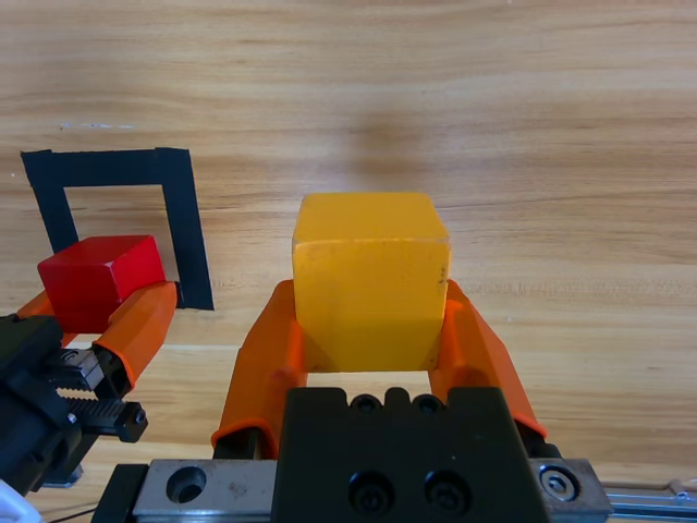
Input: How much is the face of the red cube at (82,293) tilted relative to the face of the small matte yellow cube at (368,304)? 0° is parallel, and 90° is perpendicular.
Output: 5 degrees
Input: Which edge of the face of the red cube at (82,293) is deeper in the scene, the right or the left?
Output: Left
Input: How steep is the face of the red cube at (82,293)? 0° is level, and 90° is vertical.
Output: 1 degree
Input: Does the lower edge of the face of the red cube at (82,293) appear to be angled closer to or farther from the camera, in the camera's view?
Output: Farther
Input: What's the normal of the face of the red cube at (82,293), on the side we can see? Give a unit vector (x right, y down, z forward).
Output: (-0.09, 0.40, -0.91)
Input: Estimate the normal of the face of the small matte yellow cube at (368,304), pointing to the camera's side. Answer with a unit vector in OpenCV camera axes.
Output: (-0.01, 0.42, -0.91)
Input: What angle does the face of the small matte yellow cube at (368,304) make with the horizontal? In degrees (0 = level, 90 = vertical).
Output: 5 degrees
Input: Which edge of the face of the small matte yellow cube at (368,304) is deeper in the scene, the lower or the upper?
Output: Lower
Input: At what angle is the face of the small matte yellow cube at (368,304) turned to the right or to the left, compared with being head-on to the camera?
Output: 2 degrees right
